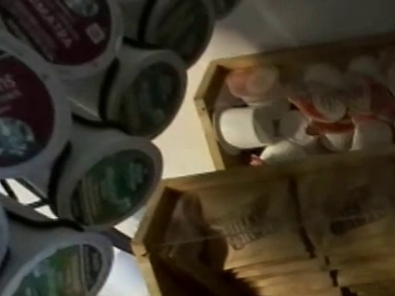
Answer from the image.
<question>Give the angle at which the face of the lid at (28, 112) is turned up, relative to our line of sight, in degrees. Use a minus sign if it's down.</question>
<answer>-1</answer>
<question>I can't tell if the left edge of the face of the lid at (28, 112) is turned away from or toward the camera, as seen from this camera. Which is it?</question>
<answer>toward</answer>
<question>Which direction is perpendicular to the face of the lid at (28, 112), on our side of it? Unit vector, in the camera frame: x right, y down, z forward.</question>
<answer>[0.74, 0.04, -0.67]</answer>
